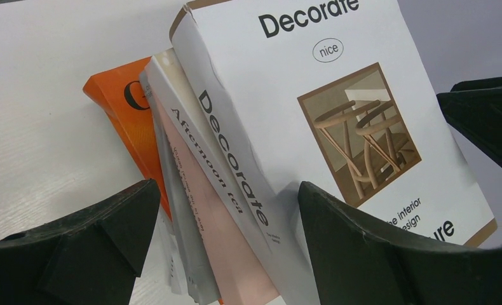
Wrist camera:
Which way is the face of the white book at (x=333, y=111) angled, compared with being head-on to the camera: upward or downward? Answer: up
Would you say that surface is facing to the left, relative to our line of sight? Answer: nope
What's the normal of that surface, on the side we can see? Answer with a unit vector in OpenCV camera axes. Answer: (0.36, -0.15, -0.92)
